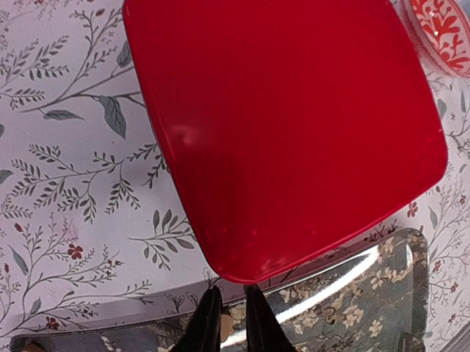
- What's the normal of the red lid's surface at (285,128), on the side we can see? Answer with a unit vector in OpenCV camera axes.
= [0.12, 0.03, -0.99]
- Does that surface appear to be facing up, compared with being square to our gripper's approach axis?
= Yep
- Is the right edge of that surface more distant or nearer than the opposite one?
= More distant
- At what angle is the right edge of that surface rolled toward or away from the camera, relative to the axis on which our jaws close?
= 7 deg away from the camera
